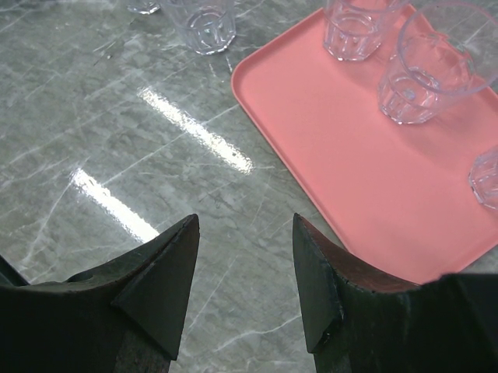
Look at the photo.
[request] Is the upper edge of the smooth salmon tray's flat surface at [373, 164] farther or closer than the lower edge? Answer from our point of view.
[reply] farther
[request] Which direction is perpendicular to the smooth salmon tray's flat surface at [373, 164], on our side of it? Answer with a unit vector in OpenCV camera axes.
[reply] (-0.10, -0.17, -0.98)
